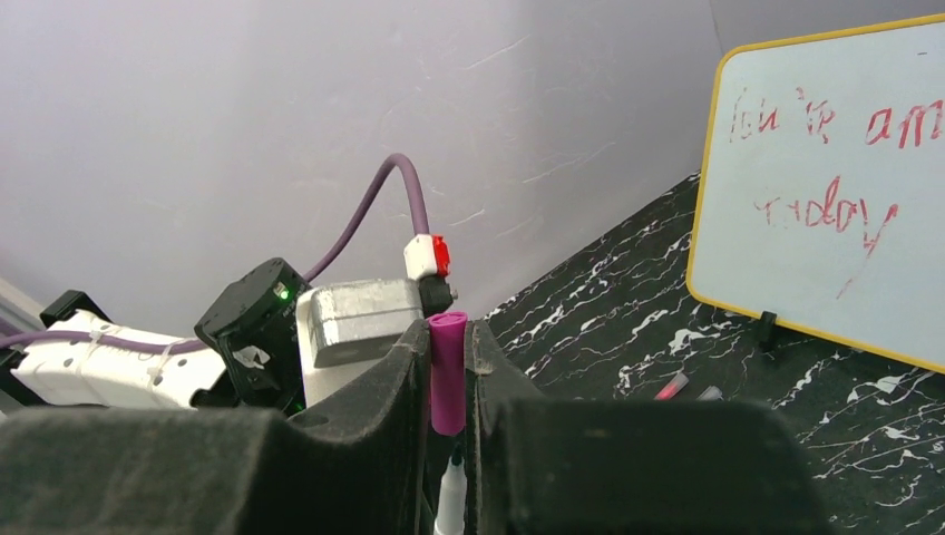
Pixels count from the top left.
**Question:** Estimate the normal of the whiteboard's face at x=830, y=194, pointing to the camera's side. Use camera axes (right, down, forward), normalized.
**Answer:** x=-0.83, y=0.10, z=-0.55

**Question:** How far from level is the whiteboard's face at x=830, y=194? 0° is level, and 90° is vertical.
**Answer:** 52 deg

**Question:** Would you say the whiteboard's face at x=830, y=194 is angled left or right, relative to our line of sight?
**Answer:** left

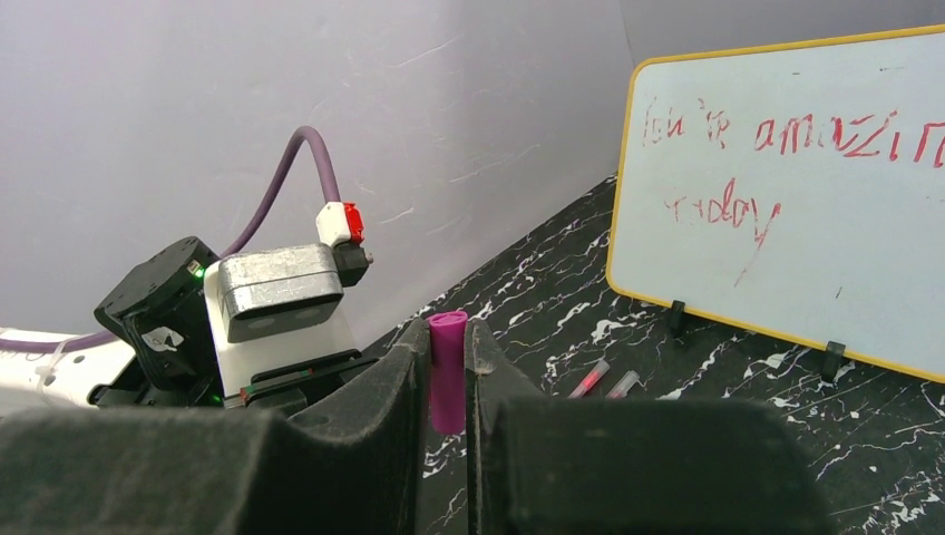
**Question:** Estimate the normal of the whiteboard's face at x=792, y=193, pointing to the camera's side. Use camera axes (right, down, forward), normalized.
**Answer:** x=-0.74, y=0.10, z=-0.66

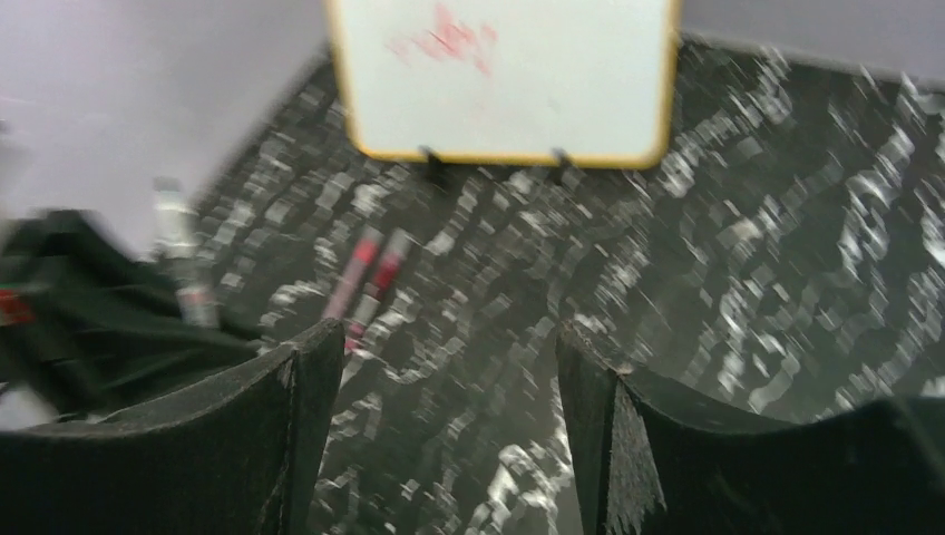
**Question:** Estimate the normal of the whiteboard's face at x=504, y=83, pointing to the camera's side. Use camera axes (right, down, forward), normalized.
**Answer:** x=-0.37, y=0.44, z=-0.82

